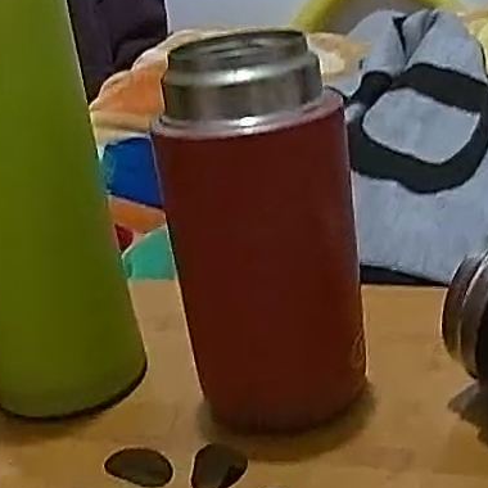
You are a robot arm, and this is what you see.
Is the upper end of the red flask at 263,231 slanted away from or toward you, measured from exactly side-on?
Toward.
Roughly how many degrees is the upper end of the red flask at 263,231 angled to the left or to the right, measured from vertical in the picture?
Left by 7 degrees.
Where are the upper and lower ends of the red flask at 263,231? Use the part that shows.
238,28 and 289,435
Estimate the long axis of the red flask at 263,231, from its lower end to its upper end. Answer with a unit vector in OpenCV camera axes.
(-0.13, -0.92, -0.37)
